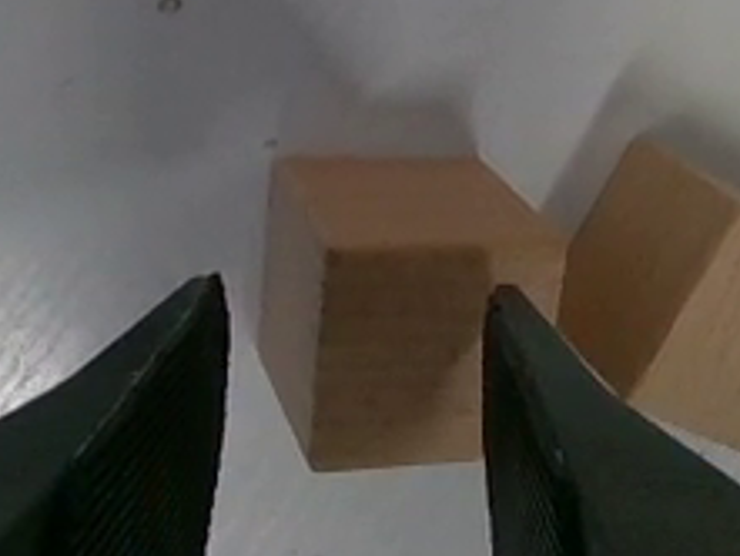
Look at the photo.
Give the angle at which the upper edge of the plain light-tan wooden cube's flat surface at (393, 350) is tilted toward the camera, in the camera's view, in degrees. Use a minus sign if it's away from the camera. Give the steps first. Normal (right, down, forward): (0.22, 0.41, -0.89)
Result: 28
